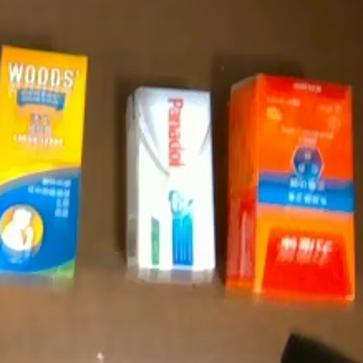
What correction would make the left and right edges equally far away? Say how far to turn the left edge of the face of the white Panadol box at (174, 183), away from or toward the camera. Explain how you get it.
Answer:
Normal (right, down, forward): x=0.40, y=-0.15, z=-0.90
Result: turn it 23 degrees away from the camera
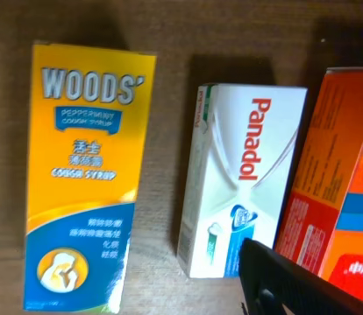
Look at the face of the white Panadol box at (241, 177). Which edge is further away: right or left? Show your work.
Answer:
Normal (right, down, forward): x=0.36, y=0.23, z=-0.90
Result: right
